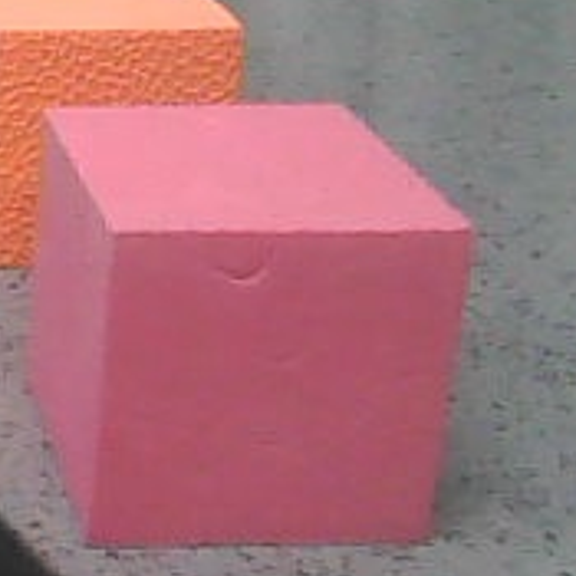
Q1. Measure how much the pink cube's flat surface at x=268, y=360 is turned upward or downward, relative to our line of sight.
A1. Down by 30°

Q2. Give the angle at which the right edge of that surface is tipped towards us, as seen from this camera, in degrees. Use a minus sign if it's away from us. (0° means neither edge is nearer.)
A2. -17

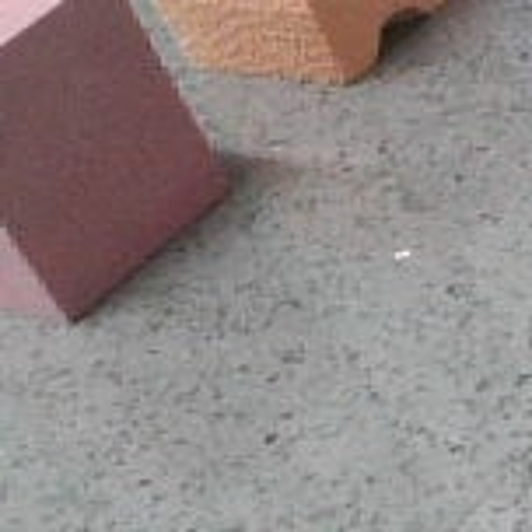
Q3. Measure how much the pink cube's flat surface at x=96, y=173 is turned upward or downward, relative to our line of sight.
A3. Down by 5°

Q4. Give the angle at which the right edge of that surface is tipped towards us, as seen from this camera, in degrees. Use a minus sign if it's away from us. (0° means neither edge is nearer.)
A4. -37

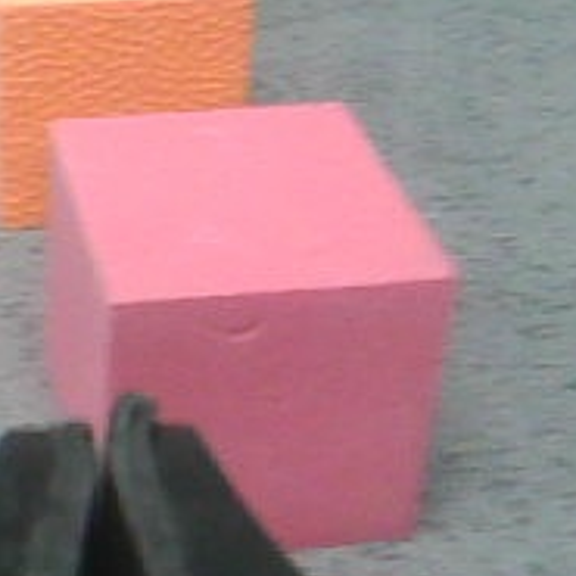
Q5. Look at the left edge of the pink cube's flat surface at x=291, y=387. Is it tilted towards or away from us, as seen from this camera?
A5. Towards

